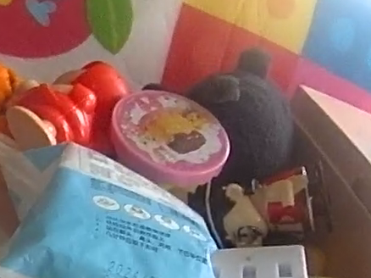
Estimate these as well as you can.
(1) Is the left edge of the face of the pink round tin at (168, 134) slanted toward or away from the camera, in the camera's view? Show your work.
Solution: Normal (right, down, forward): [0.31, -0.75, -0.59]
Result: toward
